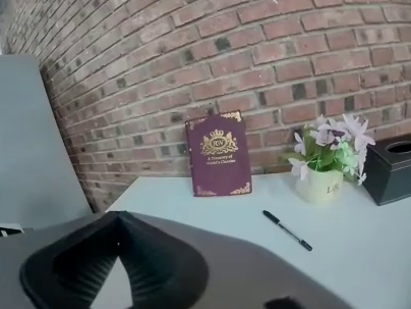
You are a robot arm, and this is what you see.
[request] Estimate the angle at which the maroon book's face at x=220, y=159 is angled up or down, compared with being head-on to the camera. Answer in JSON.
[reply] {"direction": "down", "degrees": 2}
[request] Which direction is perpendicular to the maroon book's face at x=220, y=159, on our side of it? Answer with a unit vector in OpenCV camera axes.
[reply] x=-0.09, y=0.00, z=-1.00
